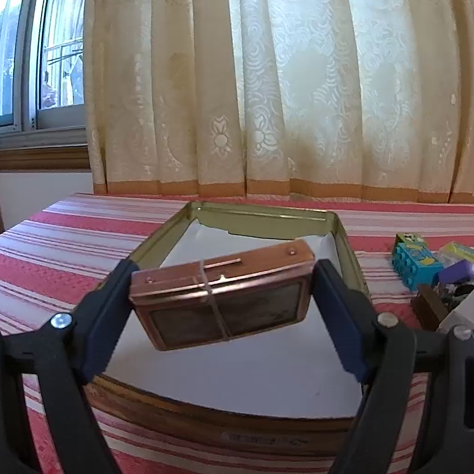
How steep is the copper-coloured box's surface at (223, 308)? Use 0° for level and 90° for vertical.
80 deg

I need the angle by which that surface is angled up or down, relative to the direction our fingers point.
down by 10 deg

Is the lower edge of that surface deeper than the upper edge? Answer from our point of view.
yes

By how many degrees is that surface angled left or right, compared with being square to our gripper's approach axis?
right by 9 deg

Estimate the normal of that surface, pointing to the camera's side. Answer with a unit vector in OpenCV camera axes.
(0.19, 0.56, -0.81)

